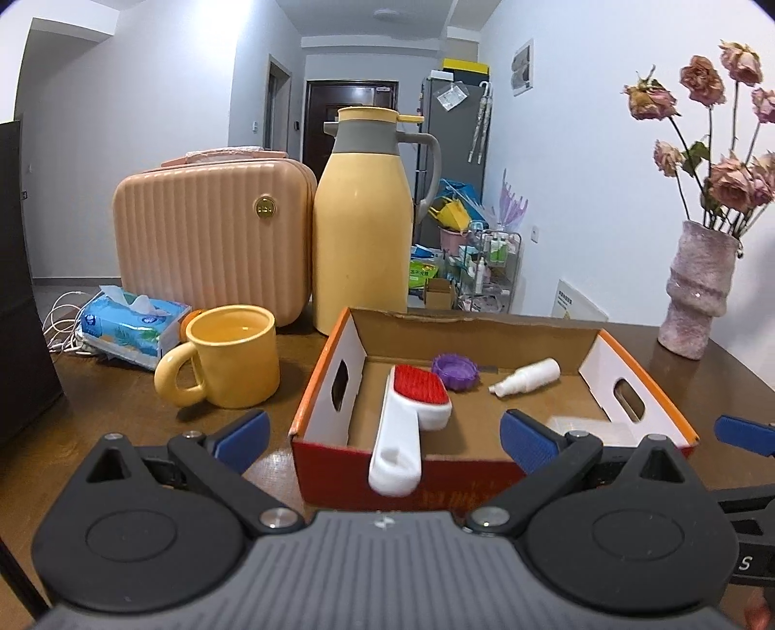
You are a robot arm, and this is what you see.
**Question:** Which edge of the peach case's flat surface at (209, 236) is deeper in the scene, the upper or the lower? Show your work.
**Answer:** Normal (right, down, forward): x=0.05, y=0.39, z=-0.92
Result: Lower

